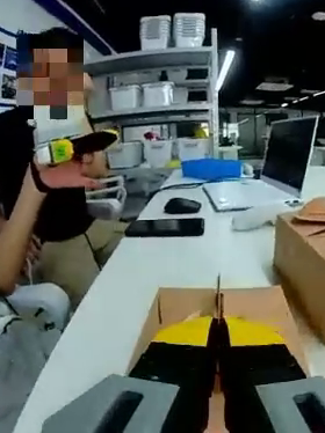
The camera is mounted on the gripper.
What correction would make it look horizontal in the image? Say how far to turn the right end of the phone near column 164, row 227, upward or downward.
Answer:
turn it downward by 1°
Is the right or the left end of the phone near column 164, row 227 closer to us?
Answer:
the right end
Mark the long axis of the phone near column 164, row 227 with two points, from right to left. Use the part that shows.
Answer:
column 204, row 226 and column 125, row 228
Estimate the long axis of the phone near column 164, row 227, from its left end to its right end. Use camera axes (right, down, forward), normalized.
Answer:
(0.98, -0.03, -0.18)
